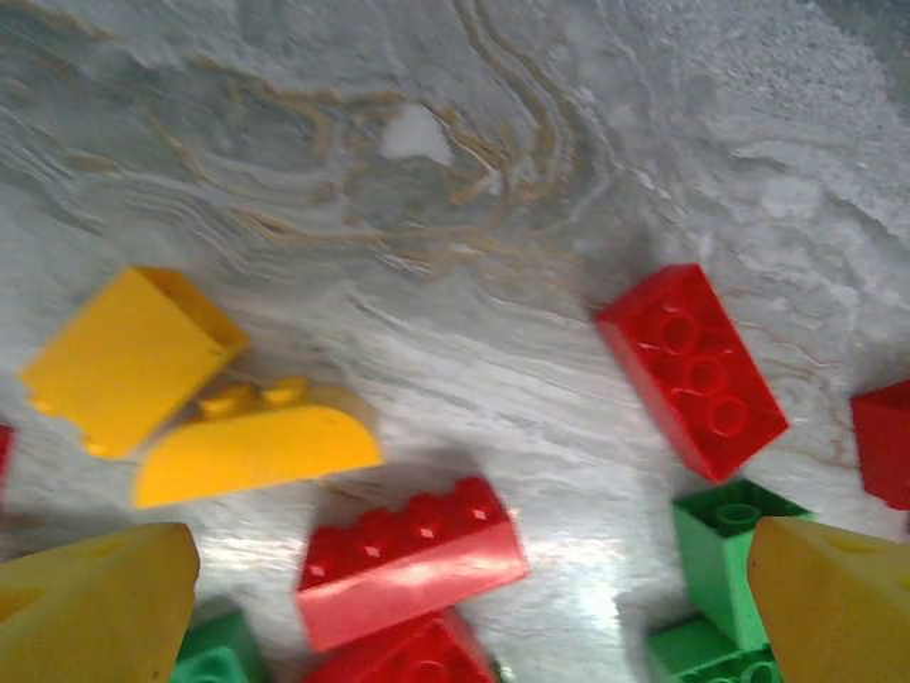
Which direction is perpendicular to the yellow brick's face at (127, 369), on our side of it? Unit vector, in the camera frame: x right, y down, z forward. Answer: (0.15, 0.09, -0.99)
